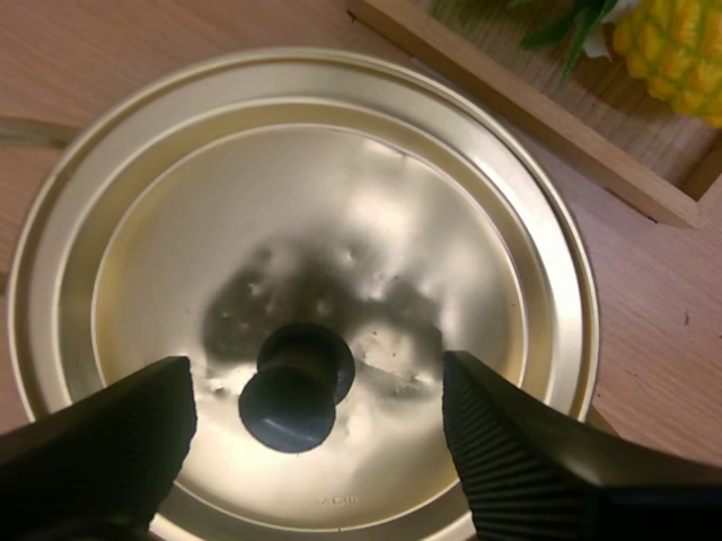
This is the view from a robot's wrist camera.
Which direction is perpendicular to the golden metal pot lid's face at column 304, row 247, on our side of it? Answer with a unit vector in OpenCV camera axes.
(-0.03, 0.24, -0.97)

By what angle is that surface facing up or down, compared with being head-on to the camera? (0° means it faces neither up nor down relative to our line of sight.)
down by 11 deg

